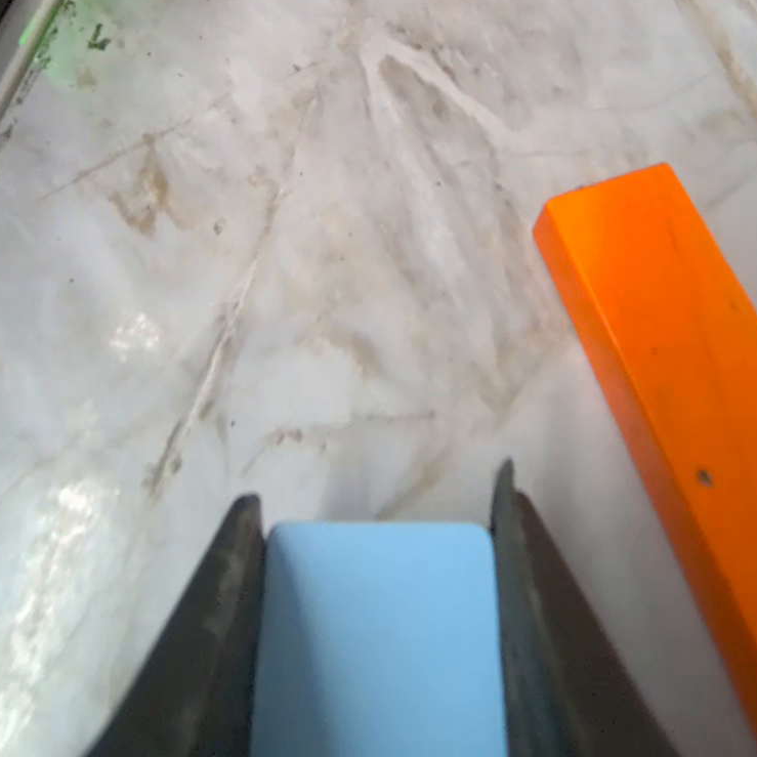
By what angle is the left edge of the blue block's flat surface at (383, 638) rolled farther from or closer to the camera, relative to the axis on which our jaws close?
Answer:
closer by 2 degrees
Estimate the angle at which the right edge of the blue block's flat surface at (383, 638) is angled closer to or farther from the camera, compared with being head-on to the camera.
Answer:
farther by 2 degrees
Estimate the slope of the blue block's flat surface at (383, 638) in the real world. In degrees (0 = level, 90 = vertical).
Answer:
4 degrees
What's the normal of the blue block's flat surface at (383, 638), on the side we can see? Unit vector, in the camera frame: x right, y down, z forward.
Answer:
x=0.03, y=-0.34, z=-0.94
